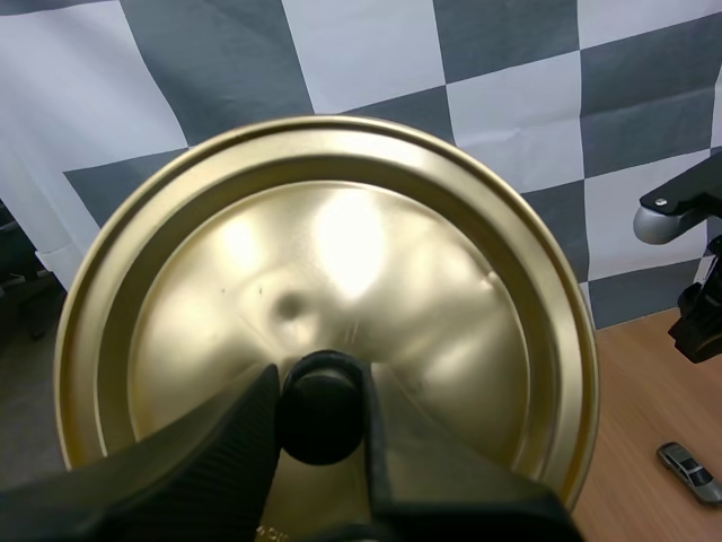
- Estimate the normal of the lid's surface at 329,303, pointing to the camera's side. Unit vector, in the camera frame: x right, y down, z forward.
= x=-0.05, y=-0.05, z=-1.00
